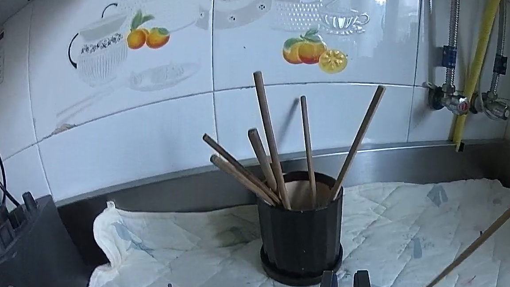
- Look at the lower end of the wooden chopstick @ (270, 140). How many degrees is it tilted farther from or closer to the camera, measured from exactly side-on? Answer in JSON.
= {"direction": "farther", "degrees": 24}
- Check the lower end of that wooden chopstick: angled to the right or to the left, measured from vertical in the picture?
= right
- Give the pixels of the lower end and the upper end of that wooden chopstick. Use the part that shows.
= (287, 210) and (257, 71)
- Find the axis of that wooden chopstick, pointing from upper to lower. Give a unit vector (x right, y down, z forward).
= x=0.24, y=0.90, z=0.37
